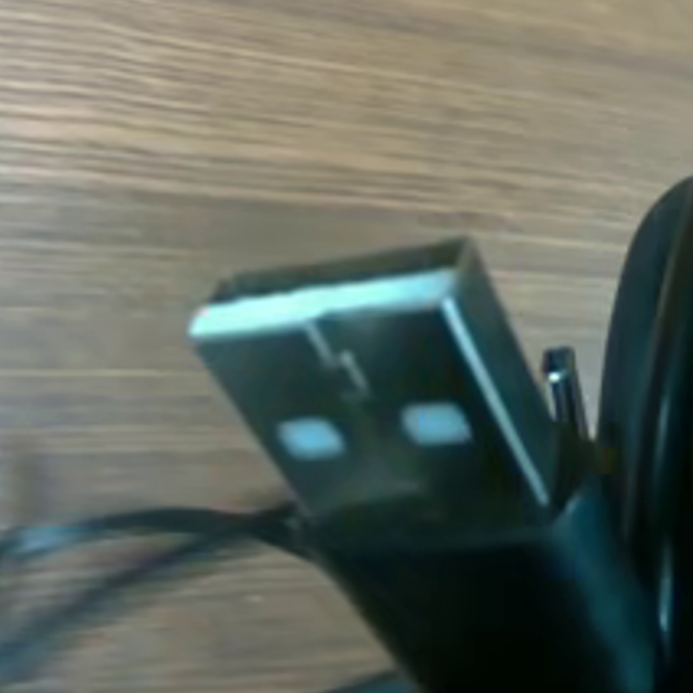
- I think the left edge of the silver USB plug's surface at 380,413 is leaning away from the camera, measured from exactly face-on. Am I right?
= yes
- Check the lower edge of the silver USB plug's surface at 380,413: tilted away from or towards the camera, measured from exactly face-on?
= away
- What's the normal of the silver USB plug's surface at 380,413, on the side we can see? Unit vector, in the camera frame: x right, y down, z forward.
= x=-0.24, y=0.56, z=-0.79
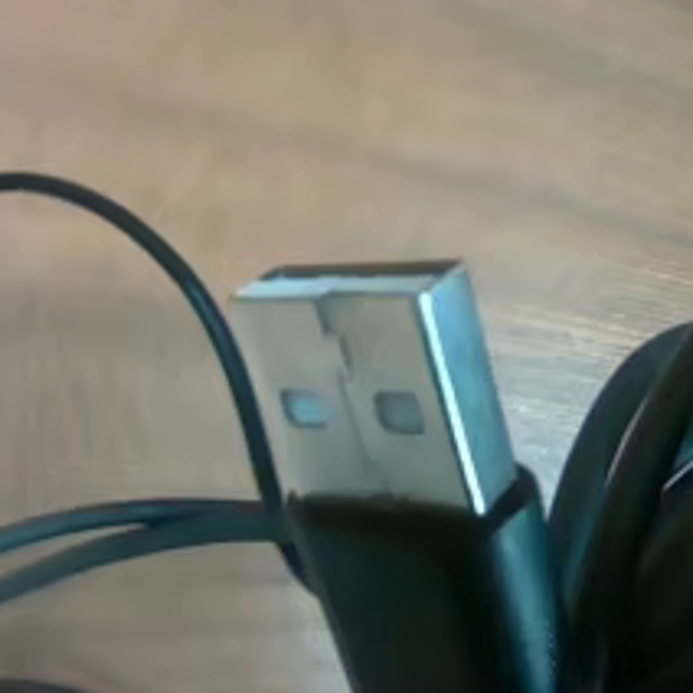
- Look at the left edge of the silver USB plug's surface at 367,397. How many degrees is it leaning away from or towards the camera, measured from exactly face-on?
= 37° away
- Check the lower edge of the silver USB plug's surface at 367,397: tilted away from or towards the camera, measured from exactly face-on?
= away
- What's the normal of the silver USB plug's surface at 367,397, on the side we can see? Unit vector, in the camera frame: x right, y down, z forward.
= x=-0.56, y=0.37, z=-0.74
